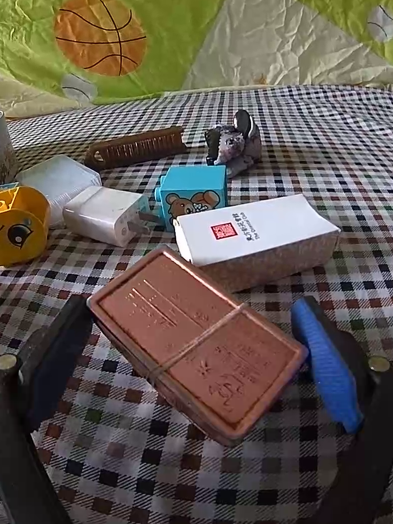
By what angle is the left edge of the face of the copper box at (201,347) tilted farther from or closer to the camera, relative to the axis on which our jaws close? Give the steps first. Normal (right, down, forward): [0.00, -0.62, -0.78]
Line between the fingertips: [1.00, 0.00, 0.02]
Result: farther from the camera by 1 degree
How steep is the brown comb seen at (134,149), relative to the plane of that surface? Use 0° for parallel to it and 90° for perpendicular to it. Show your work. Ends: right (185,138); left (84,161)
Axis, left to right (right, down, forward): [0.96, -0.25, 0.13]
Other normal: [0.00, -0.62, -0.78]
Result: 3 degrees
